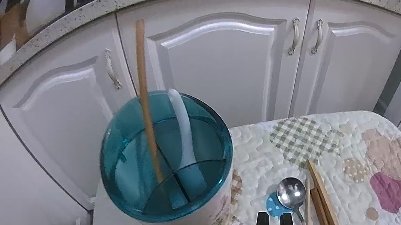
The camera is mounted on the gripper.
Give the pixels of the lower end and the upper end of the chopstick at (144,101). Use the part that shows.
(161,183) and (140,19)
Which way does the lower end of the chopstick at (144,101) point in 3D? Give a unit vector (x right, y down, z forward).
x=0.14, y=0.99, z=0.10
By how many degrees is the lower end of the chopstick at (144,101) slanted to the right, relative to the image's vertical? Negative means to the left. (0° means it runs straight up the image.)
7
